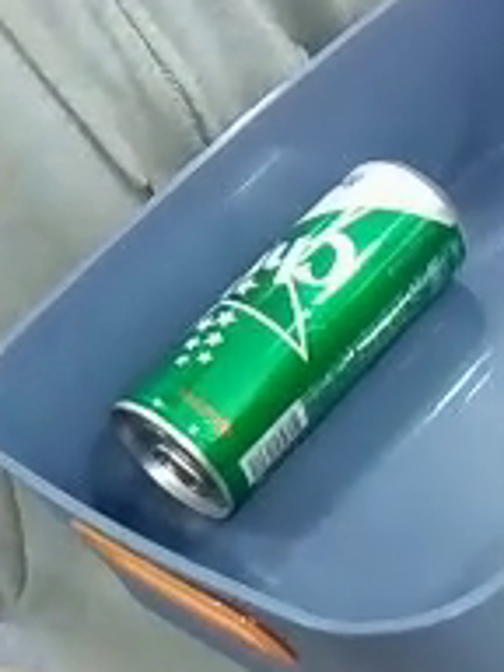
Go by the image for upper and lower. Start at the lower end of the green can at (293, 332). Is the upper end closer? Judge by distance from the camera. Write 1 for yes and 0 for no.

0

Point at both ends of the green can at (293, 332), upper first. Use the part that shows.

(436, 187) and (153, 480)

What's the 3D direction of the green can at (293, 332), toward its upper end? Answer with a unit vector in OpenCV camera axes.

(0.65, -0.68, 0.34)

